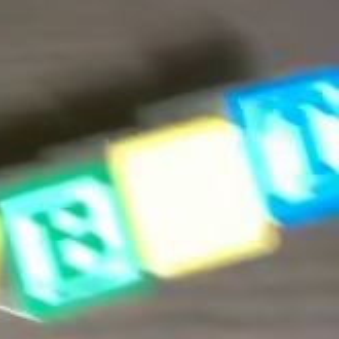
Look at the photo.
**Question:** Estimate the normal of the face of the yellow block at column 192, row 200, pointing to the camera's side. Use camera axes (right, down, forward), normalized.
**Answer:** x=0.61, y=-0.07, z=-0.79

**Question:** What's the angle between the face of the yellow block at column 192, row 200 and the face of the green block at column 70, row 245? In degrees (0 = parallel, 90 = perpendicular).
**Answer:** 1°

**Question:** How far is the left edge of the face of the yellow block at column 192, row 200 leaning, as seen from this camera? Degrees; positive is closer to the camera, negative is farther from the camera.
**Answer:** 39

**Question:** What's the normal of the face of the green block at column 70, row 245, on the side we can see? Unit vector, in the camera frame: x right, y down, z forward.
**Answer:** x=0.60, y=-0.06, z=-0.80

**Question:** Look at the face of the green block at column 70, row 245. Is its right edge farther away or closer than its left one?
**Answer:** farther away

